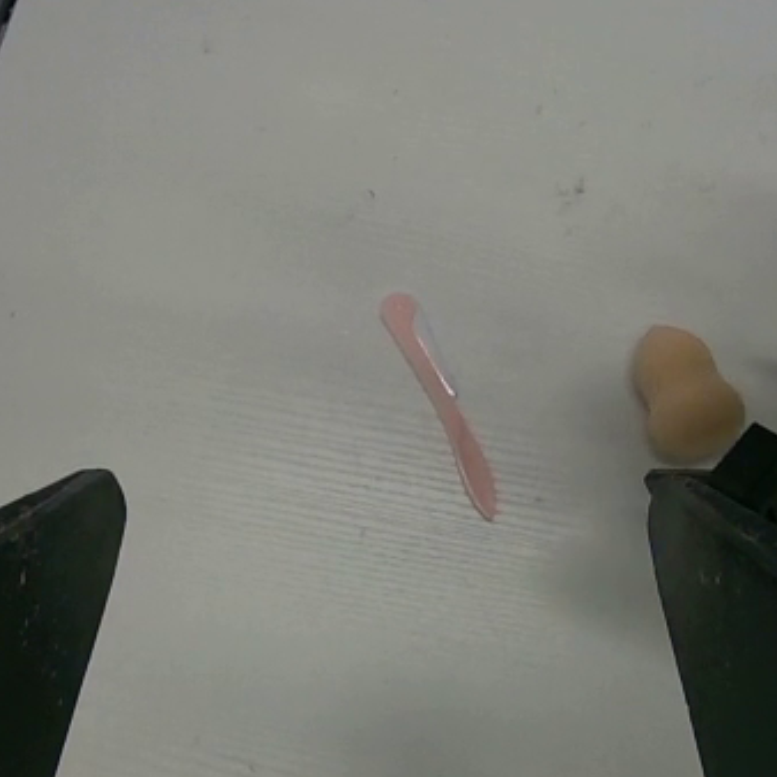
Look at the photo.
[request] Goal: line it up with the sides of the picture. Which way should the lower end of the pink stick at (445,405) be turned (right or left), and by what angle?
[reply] turn it 25° left
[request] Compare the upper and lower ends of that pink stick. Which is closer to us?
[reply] lower
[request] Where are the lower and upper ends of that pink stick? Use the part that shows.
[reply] (498,518) and (392,294)
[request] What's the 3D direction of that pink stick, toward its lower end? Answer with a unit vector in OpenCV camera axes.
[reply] (0.40, 0.88, -0.25)
